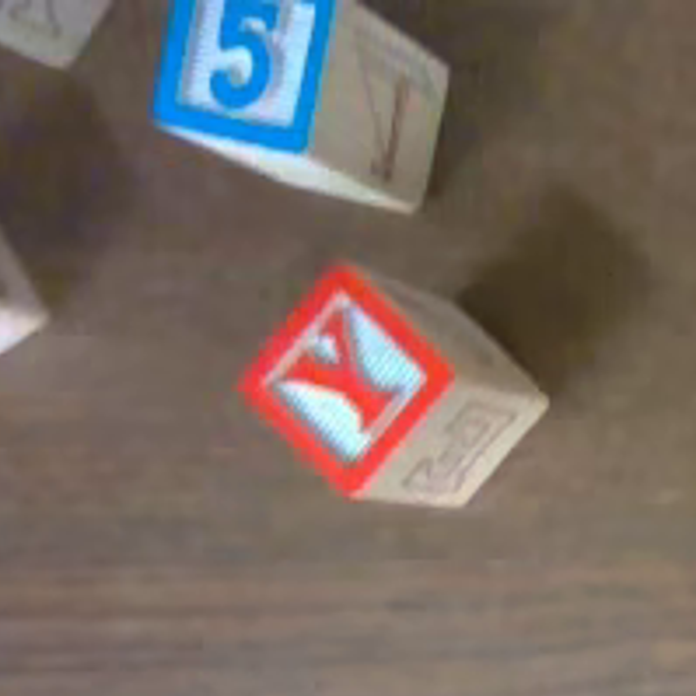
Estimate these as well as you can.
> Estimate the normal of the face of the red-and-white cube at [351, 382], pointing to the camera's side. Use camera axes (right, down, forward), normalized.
(-0.61, -0.16, -0.77)
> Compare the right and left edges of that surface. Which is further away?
the left edge
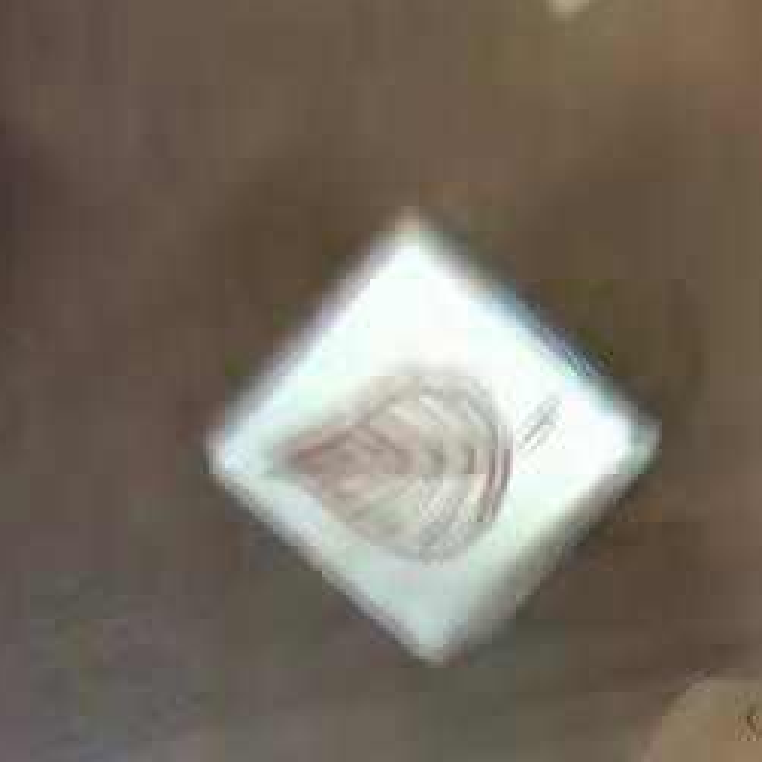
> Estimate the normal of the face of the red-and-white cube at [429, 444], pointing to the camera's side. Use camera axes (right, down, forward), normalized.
(-0.33, -0.08, -0.94)
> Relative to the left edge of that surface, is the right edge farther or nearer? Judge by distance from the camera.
nearer
